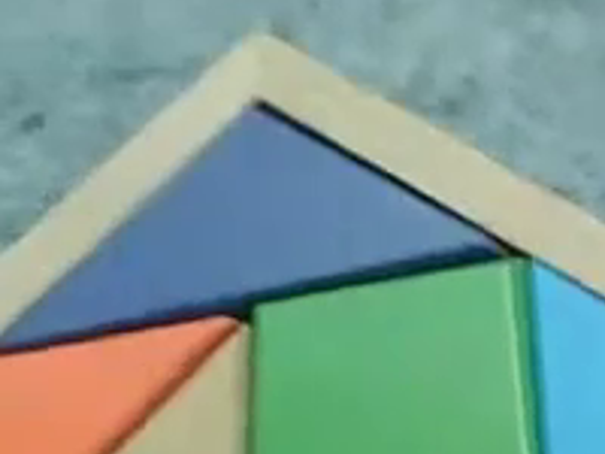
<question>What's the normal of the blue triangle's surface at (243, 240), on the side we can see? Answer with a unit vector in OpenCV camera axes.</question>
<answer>[-0.40, -0.59, -0.70]</answer>
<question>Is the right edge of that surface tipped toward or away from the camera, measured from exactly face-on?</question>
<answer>toward</answer>
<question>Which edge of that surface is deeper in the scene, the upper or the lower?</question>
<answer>upper</answer>
